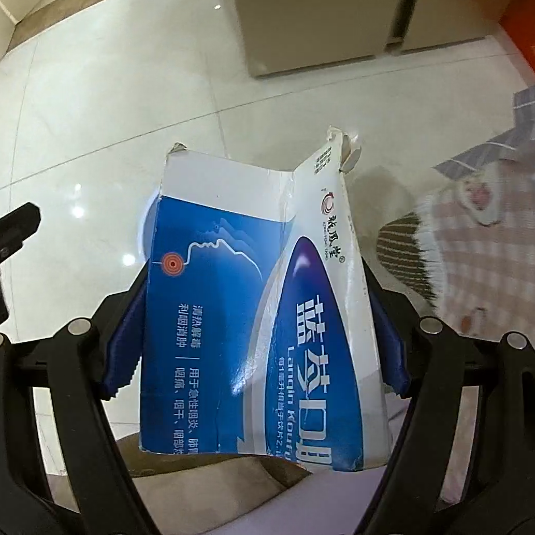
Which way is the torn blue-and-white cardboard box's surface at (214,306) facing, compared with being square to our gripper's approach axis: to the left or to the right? right
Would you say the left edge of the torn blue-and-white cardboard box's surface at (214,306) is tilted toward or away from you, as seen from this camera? toward
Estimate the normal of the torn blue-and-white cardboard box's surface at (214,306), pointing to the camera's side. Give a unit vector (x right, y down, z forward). (0.41, -0.17, -0.90)
